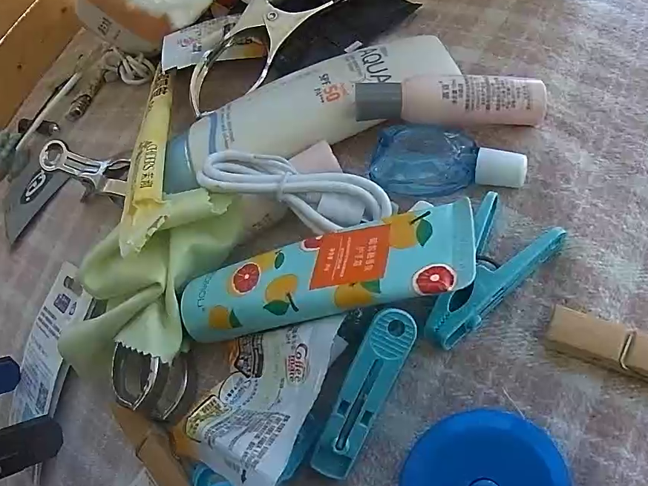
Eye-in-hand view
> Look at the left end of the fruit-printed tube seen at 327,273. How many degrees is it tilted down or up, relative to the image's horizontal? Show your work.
Ends: left 182,320; right 477,237
Result: 16 degrees down.
